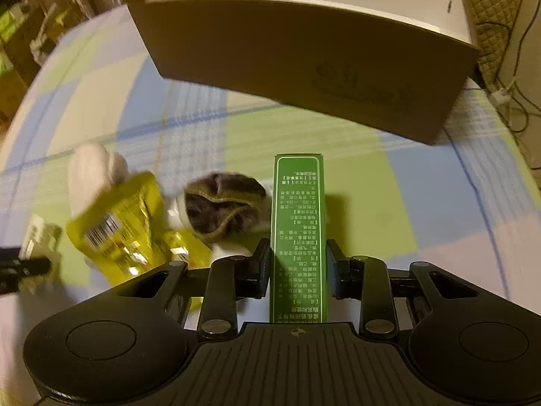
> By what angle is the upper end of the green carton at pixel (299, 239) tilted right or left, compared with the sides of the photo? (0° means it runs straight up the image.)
Left by 1 degree
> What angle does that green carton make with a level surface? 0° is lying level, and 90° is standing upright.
4 degrees
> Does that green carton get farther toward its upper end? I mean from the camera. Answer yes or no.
Yes
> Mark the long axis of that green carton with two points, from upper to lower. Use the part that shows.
(298, 154) and (300, 323)
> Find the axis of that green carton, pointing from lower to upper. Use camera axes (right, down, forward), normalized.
[0.02, -0.94, 0.33]
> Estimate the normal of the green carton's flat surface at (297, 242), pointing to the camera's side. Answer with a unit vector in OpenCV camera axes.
[-0.12, -0.33, -0.94]
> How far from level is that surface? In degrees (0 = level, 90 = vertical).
4 degrees
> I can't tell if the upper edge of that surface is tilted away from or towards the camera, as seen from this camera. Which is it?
Away from the camera
